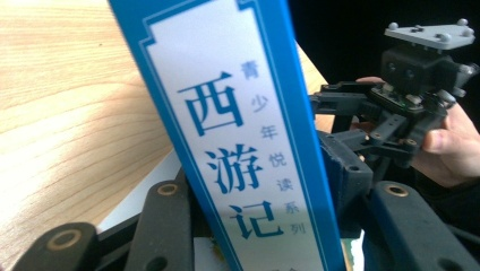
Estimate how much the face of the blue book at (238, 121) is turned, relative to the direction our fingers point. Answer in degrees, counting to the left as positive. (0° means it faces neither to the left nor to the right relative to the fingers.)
4
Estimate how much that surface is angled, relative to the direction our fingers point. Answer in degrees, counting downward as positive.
7
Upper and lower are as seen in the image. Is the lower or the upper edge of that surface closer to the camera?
the upper edge
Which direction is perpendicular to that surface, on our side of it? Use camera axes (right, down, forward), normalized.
[-0.07, 0.41, -0.91]
